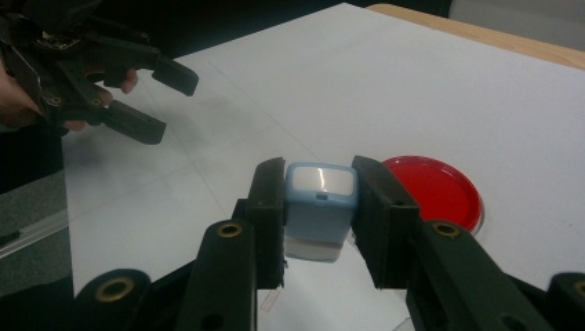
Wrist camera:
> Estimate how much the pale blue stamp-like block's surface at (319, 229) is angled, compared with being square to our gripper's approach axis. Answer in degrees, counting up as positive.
-24
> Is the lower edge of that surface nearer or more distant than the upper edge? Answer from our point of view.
More distant.
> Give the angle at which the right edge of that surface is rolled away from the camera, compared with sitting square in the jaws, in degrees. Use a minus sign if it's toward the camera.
-2
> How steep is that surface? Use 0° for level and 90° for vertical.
88 degrees.
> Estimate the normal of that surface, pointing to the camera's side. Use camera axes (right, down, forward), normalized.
x=-0.03, y=0.67, z=-0.74
